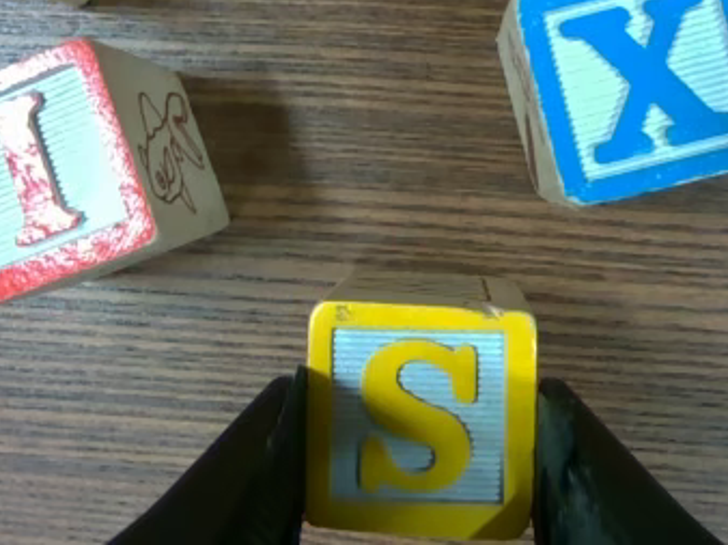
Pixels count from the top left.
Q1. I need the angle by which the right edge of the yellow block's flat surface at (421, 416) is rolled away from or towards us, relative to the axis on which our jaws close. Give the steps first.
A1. Normal (right, down, forward): (-0.13, 0.14, -0.98)
Line between the fingertips: (1.00, 0.01, -0.08)
Result: Towards by 2°.

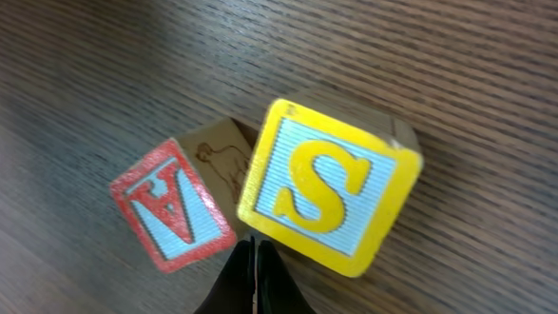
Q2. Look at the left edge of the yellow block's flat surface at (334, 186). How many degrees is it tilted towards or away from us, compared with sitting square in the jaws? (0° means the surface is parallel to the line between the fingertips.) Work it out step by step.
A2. Normal (right, down, forward): (-0.31, 0.28, -0.91)
Line between the fingertips: (1.00, 0.00, 0.07)
Result: Away by 22°.

